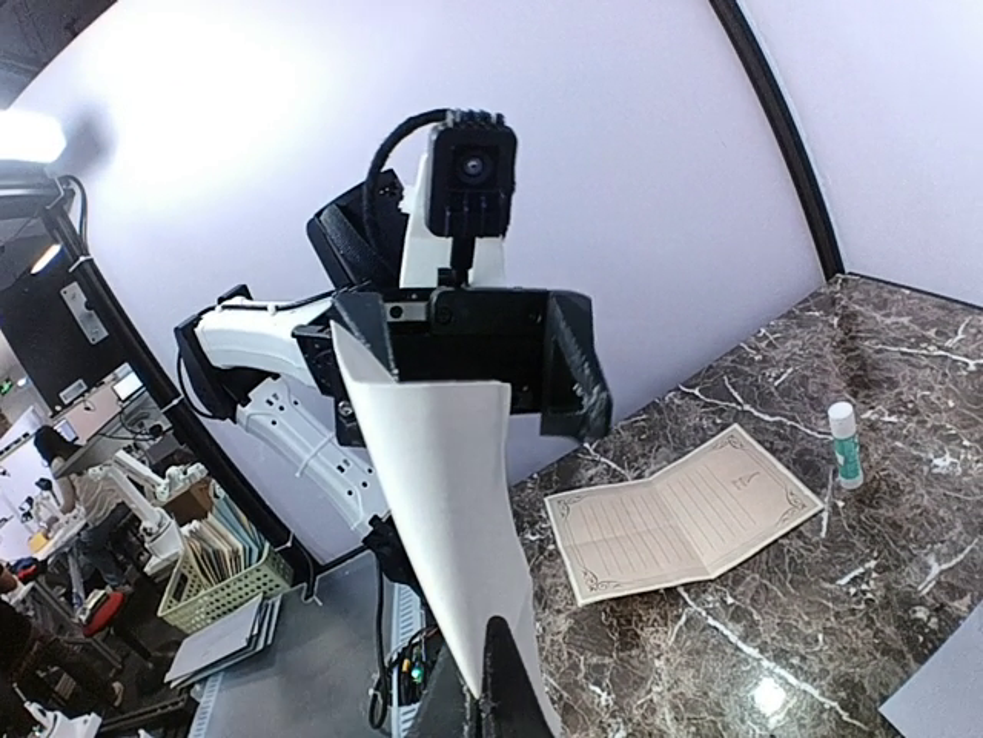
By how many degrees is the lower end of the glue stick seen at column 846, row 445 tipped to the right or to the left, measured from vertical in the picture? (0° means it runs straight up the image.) right by 8°
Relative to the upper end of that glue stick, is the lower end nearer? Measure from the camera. no
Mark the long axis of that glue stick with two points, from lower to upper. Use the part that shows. column 852, row 488 and column 839, row 401
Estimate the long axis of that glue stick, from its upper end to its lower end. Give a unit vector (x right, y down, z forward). x=0.47, y=0.82, z=0.32
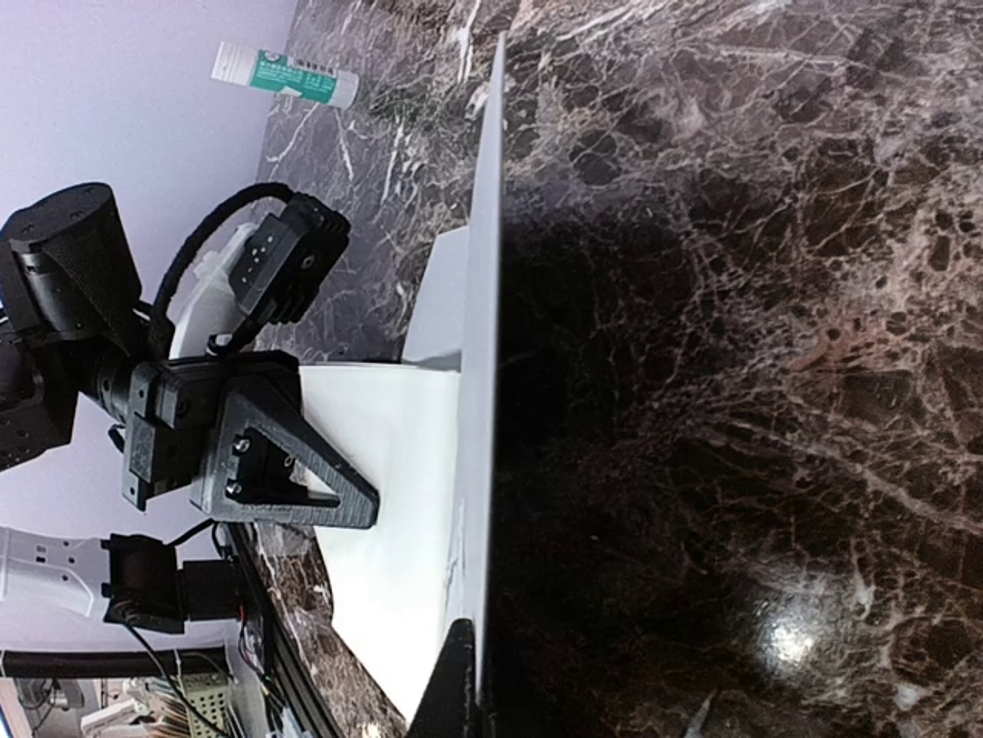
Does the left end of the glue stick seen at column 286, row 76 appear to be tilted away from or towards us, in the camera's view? towards
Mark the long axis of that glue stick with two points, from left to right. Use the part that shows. column 215, row 61 and column 356, row 94
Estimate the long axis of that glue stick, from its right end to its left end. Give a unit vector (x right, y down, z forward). x=-0.80, y=-0.05, z=-0.60
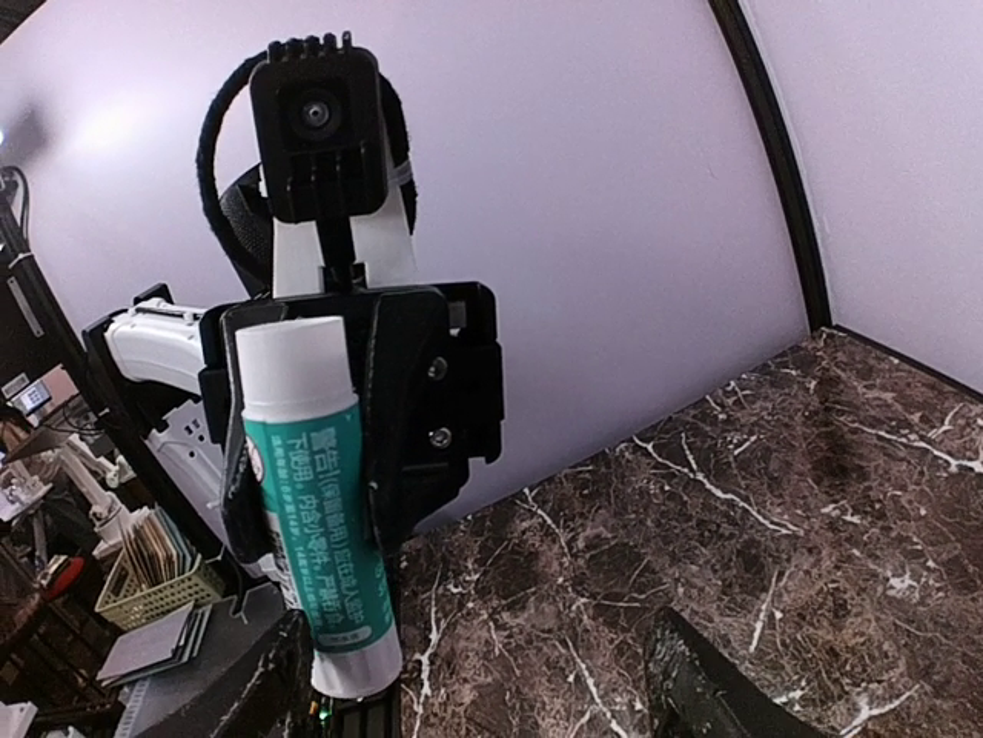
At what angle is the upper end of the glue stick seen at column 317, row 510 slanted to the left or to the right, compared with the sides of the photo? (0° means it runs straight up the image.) left by 14°
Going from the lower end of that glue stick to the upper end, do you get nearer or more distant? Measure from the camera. nearer
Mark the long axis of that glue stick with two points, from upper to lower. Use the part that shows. column 280, row 322 and column 370, row 695
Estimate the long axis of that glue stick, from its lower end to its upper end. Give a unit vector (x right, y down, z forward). x=-0.11, y=-0.98, z=-0.18
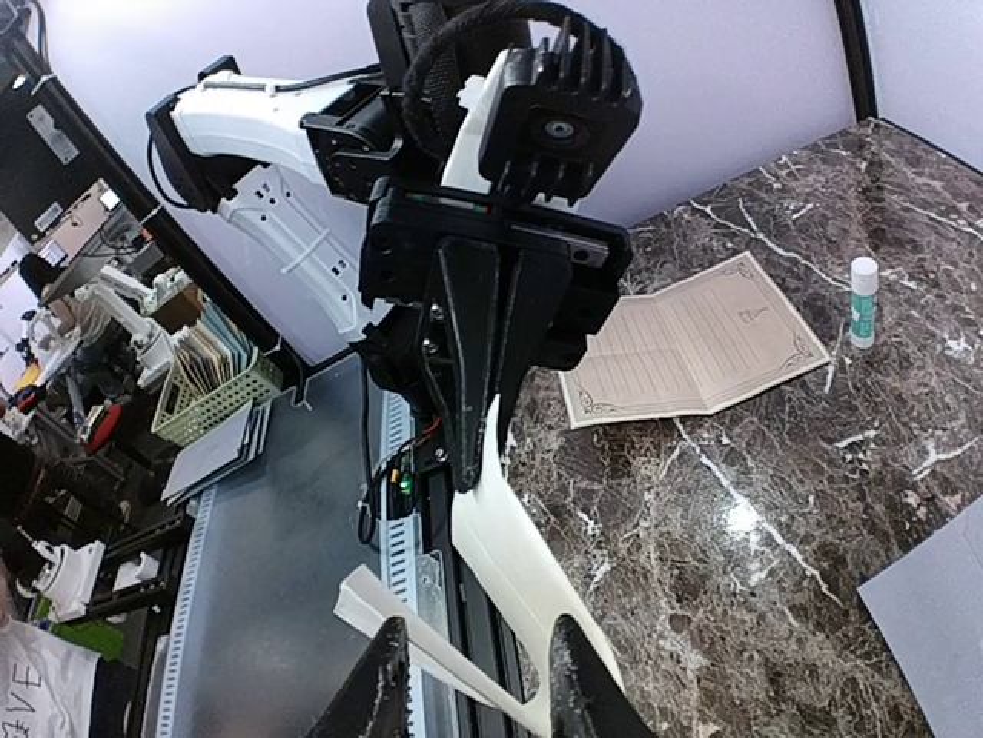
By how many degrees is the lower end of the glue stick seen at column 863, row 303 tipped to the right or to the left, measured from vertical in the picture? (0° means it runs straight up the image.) left by 3°
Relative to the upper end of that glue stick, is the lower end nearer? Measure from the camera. no
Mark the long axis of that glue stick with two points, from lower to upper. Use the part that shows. column 860, row 349 and column 864, row 257
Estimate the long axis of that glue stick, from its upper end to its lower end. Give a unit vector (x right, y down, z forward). x=0.43, y=0.64, z=0.63
